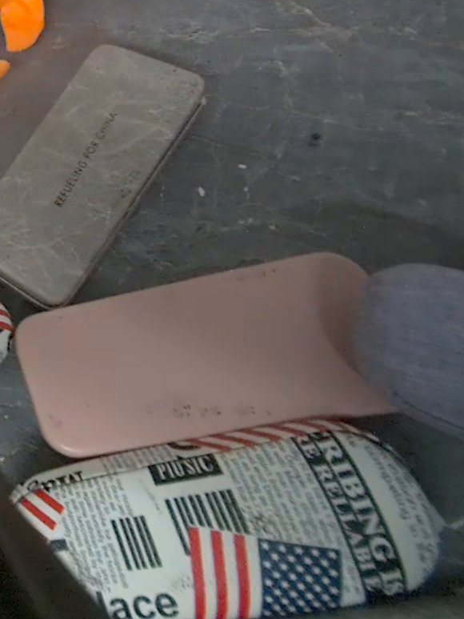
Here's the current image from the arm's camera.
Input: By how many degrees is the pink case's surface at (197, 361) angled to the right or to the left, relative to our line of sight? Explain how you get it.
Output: Normal (right, down, forward): x=0.20, y=-0.31, z=-0.93
Result: 10 degrees to the right.
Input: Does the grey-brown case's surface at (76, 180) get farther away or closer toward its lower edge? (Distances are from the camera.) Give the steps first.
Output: Normal (right, down, forward): x=0.24, y=-0.25, z=-0.94
Result: Closer.
